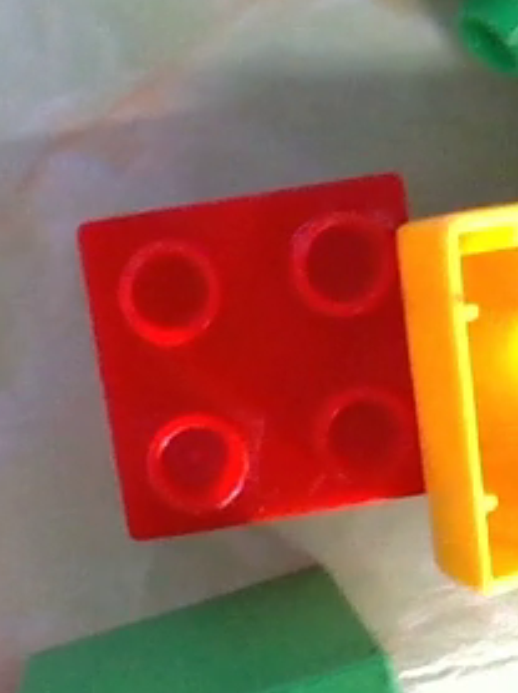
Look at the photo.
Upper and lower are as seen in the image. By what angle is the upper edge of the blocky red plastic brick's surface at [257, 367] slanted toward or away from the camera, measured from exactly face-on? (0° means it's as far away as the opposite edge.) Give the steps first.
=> Normal (right, down, forward): (0.10, 0.08, -0.99)
Result: 6 degrees toward
